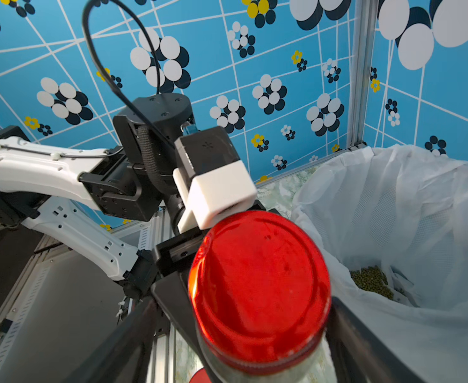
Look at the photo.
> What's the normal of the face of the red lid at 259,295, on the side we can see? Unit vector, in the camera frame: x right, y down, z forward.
(0.01, -0.59, -0.81)
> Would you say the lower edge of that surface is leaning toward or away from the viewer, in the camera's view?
toward
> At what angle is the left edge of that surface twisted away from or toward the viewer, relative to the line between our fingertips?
1° toward
